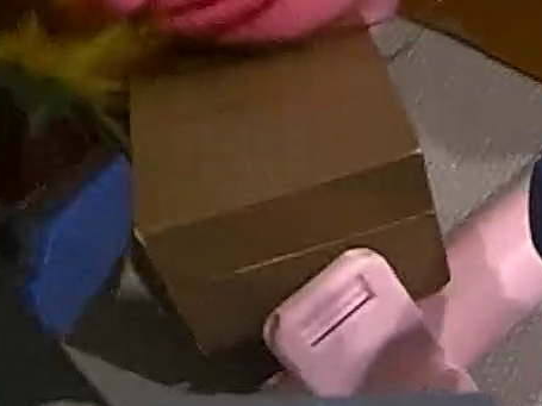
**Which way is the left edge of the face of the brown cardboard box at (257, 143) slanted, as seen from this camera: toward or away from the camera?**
away

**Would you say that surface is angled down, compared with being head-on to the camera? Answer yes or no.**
no

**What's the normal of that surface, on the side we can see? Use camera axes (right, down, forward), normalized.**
(-0.16, -0.64, -0.75)

